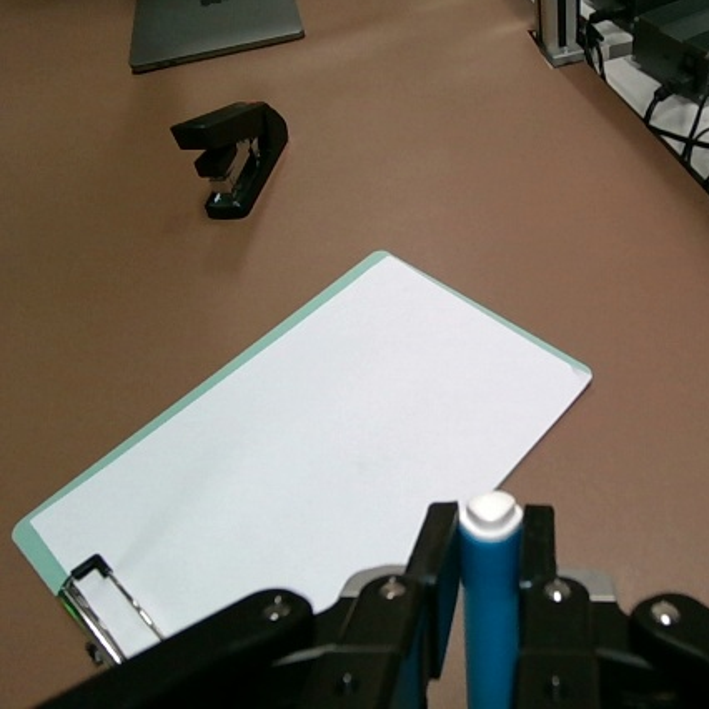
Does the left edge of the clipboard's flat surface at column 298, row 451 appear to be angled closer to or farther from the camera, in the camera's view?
Farther.
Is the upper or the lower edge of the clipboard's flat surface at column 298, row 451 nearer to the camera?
Lower.
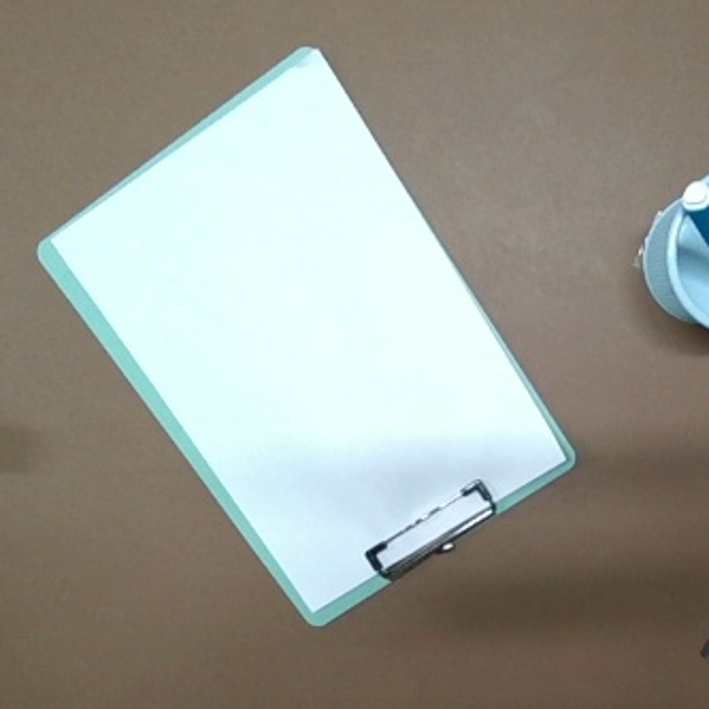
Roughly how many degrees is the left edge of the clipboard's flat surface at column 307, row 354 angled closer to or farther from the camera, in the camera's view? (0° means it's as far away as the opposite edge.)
14° farther.
